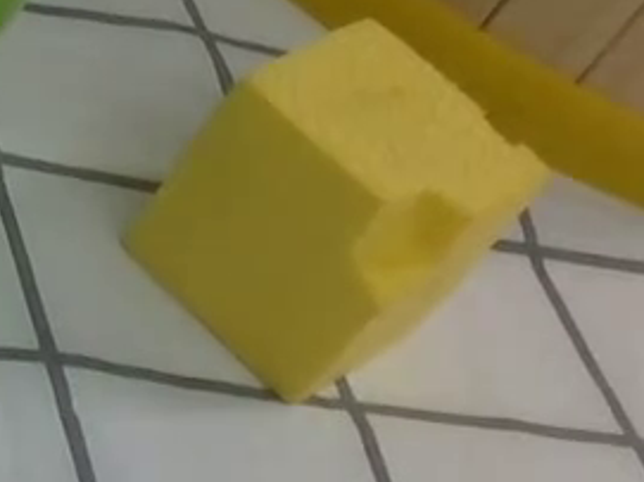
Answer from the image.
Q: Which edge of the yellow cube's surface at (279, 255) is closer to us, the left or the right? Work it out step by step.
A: Normal (right, down, forward): x=-0.49, y=0.28, z=-0.83
Result: Right.
